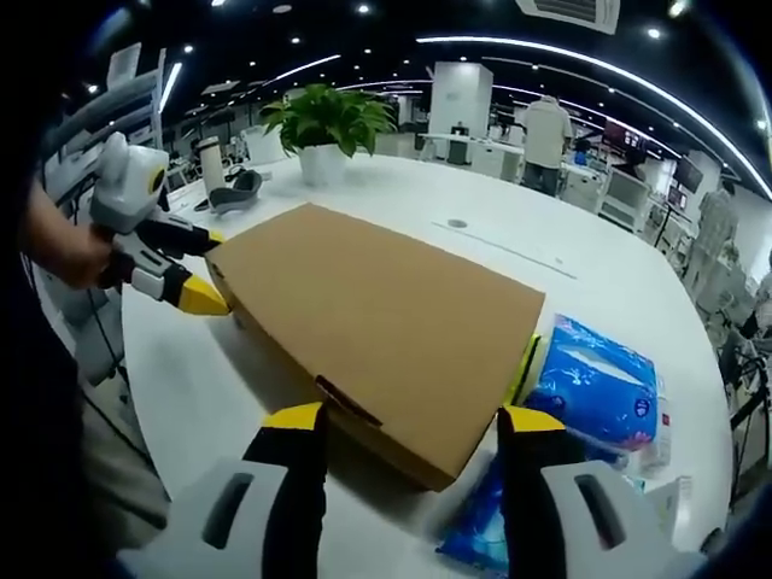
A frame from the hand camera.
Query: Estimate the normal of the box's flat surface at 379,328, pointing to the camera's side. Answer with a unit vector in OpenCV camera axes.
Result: (-0.01, -0.77, -0.63)
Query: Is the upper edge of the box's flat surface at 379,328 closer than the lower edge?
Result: no
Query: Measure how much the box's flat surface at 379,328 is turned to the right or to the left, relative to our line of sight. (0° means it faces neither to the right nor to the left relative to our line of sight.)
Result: 3 deg to the left
